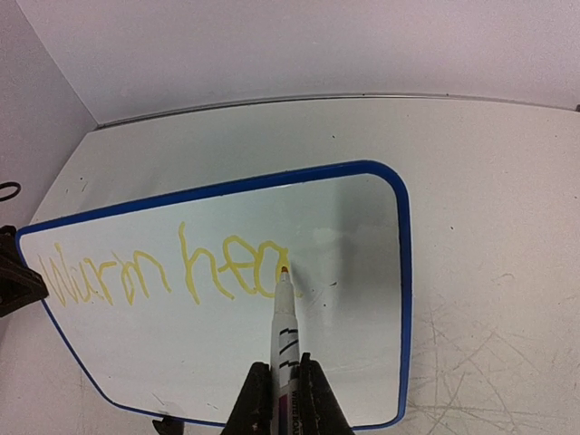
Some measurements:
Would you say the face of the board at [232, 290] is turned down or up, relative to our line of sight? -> Down.
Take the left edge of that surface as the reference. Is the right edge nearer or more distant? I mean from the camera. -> Nearer.
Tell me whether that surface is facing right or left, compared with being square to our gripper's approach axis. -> Left.
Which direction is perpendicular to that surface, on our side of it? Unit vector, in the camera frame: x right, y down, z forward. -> x=-0.15, y=0.35, z=-0.93
